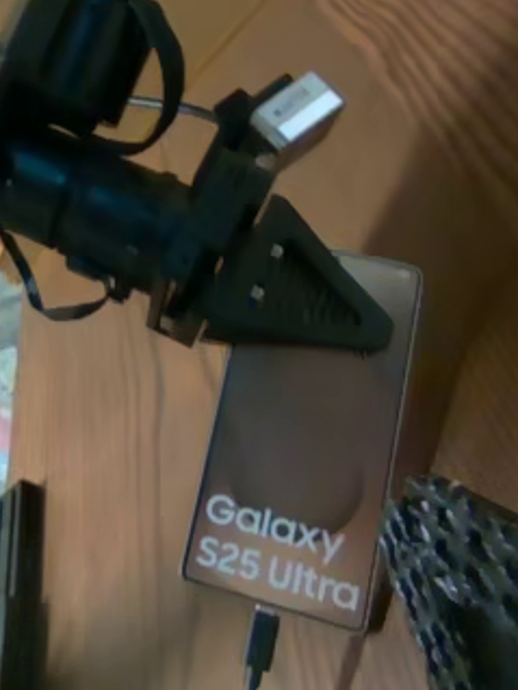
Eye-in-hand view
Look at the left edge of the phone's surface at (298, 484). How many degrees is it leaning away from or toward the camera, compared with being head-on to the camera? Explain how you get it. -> Normal (right, down, forward): x=0.10, y=-0.26, z=-0.96
Result: Toward the camera by 9 degrees.
